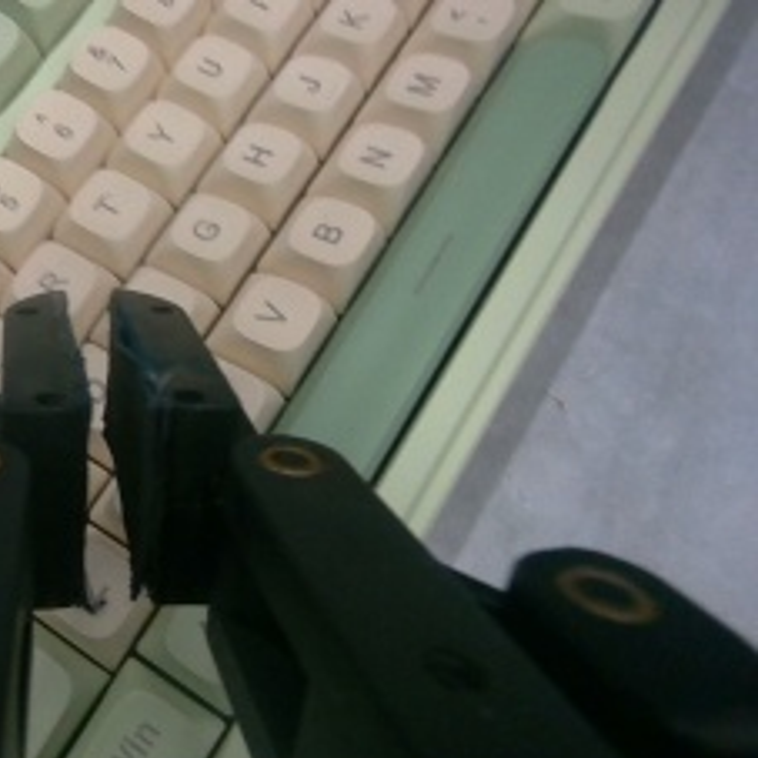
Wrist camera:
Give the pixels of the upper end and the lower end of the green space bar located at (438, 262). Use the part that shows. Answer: (586, 19) and (322, 454)
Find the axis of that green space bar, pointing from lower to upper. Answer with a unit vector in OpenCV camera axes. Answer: (0.44, -0.79, 0.43)
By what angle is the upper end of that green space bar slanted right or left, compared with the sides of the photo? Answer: 31° right
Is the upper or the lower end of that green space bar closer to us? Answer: The lower end
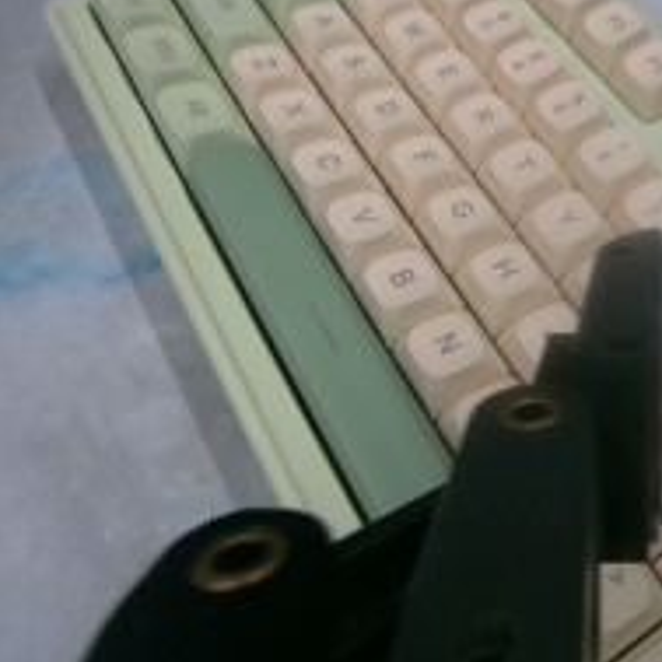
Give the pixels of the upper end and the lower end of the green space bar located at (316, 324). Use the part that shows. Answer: (212, 136) and (413, 499)
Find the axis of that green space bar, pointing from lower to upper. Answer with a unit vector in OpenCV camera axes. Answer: (-0.39, -0.74, 0.56)
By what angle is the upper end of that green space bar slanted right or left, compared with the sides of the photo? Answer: 29° left
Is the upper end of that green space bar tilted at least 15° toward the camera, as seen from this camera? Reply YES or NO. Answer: NO
